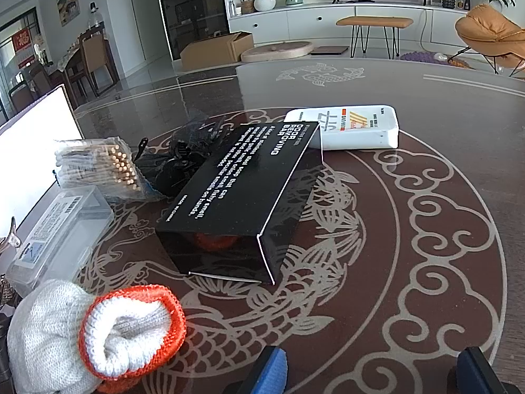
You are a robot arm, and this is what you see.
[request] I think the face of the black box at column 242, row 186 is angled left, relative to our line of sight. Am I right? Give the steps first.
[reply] Normal (right, down, forward): [-0.22, -0.78, -0.59]
Result: yes
